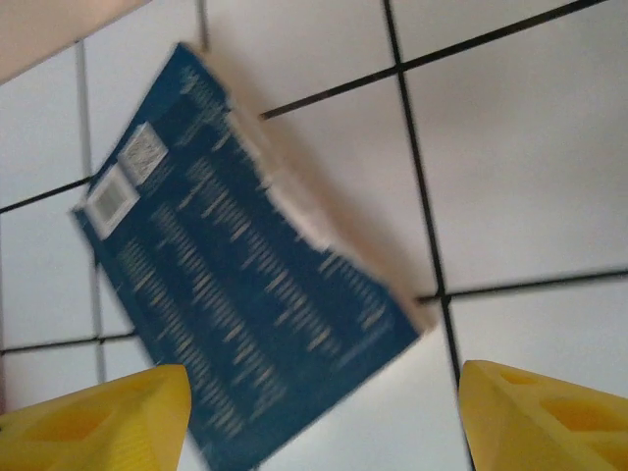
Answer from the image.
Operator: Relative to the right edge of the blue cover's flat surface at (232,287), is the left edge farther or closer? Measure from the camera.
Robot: farther
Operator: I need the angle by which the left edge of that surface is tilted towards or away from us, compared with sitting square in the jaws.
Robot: away from us by 23°
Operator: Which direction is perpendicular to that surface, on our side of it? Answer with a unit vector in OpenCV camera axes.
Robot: (-0.40, -0.07, -0.91)
